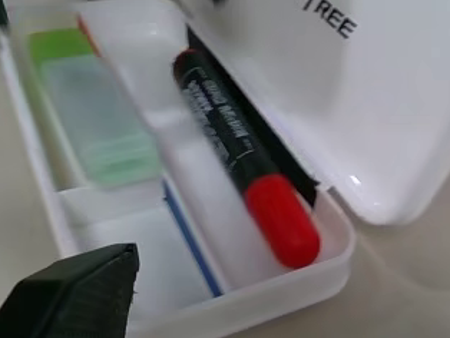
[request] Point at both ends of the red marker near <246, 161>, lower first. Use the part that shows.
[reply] <309, 264> and <181, 53>
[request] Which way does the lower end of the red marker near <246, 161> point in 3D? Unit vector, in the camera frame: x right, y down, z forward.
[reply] x=0.36, y=0.64, z=-0.68
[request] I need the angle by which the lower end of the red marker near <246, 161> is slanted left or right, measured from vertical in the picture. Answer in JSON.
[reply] {"direction": "right", "degrees": 31}
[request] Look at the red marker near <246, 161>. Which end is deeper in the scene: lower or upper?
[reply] upper
